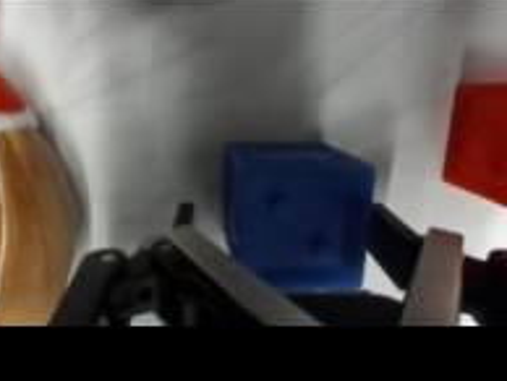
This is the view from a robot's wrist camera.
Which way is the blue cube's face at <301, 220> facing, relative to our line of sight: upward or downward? down
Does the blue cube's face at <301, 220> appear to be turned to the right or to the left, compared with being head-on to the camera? right
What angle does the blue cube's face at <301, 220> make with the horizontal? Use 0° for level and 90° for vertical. 2°
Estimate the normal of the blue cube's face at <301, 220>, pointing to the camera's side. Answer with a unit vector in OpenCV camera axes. x=0.16, y=0.30, z=-0.94
